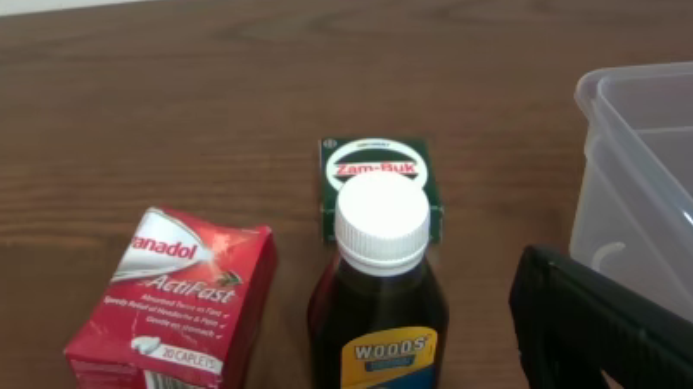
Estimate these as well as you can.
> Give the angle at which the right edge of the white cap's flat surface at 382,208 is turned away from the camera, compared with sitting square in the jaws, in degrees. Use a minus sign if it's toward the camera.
-6
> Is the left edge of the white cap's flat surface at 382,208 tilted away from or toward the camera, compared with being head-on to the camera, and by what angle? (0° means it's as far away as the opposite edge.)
toward by 5 degrees
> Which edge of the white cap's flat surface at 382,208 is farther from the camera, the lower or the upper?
upper
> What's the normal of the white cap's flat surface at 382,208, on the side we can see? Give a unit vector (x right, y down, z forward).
[0.03, -0.68, -0.74]
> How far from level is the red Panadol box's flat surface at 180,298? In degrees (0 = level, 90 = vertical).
2 degrees
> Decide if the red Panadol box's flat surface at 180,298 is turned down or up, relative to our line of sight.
up
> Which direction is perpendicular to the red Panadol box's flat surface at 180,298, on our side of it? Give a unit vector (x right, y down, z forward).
[0.04, -0.71, -0.70]
